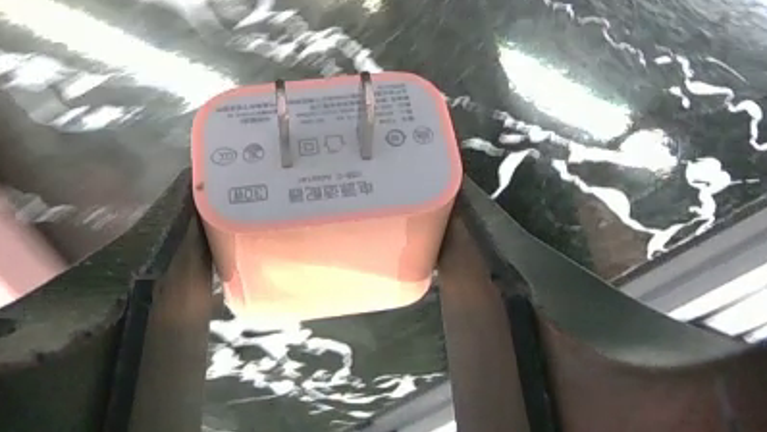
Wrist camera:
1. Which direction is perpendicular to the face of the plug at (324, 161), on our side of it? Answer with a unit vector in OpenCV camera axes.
(0.07, -0.31, -0.95)
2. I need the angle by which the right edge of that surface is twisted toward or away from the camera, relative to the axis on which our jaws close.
Away from the camera by 1 degree
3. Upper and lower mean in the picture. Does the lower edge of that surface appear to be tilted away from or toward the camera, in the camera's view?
Toward the camera
